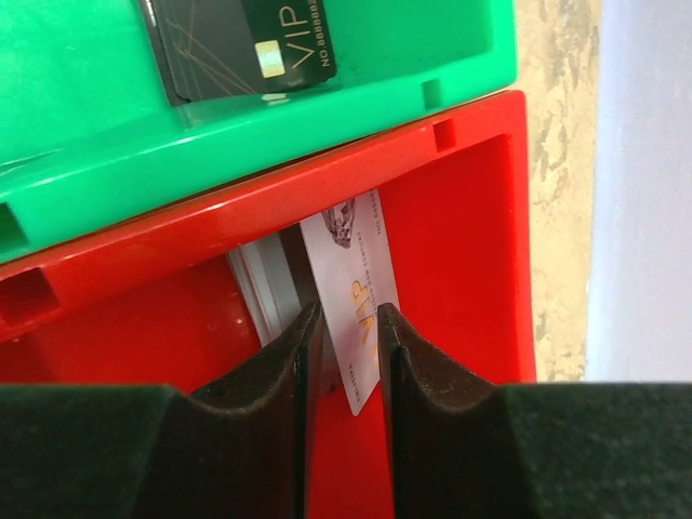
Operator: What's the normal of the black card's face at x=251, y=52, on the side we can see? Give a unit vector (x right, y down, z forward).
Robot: (0.55, 0.22, -0.81)
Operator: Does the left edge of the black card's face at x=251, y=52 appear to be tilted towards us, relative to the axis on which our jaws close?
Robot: Yes.
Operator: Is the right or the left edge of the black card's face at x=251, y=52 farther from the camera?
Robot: Right.
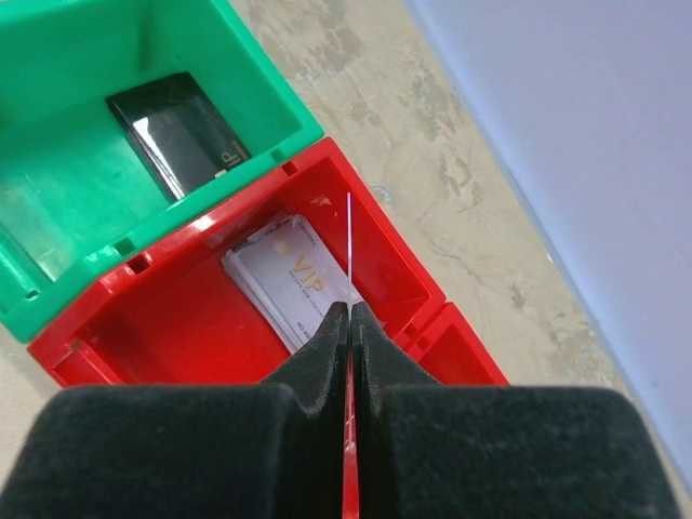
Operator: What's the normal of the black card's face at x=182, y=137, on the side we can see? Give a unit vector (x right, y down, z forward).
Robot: (0.41, -0.22, -0.89)
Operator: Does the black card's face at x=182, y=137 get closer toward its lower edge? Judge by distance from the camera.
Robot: Yes.
